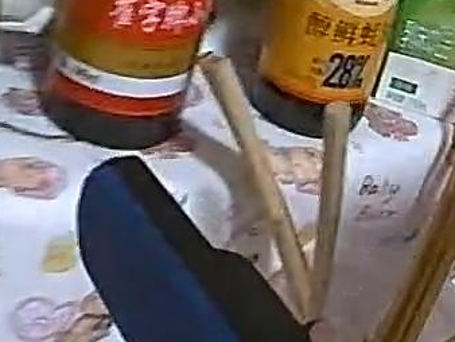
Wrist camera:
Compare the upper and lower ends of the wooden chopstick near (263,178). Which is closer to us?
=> Upper.
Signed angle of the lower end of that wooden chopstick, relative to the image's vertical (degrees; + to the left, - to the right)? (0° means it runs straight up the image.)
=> -21
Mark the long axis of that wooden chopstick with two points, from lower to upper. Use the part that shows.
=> (308,308) and (210,50)
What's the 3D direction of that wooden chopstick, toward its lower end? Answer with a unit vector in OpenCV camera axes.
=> [0.39, 0.86, 0.34]
